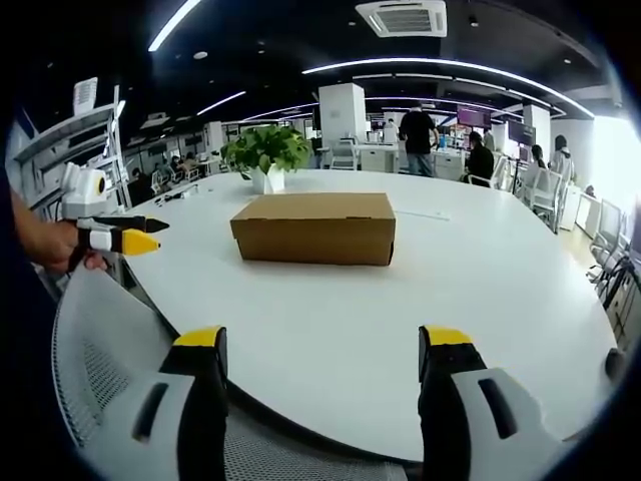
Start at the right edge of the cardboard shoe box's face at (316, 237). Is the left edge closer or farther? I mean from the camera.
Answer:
farther
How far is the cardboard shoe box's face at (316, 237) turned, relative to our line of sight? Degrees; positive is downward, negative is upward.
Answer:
30
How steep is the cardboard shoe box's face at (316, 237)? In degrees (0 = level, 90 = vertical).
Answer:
88°
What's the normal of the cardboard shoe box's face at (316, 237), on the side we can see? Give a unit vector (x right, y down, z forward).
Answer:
(-0.18, 0.50, -0.85)
